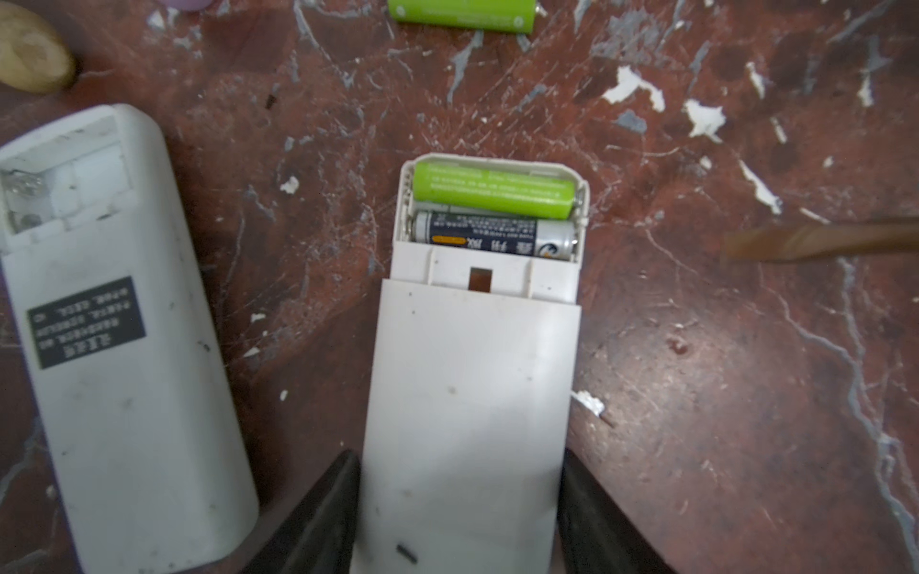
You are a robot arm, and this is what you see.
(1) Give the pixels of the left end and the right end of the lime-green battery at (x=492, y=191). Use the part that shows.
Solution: (x=413, y=179) and (x=574, y=203)
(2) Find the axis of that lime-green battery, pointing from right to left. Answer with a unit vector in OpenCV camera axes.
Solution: x=-0.98, y=-0.17, z=0.11
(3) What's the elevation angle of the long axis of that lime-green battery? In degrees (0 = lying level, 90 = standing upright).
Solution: 1°
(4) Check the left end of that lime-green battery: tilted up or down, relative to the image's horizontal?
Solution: up
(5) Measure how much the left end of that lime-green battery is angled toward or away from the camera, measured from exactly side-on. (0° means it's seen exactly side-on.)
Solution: away by 3°
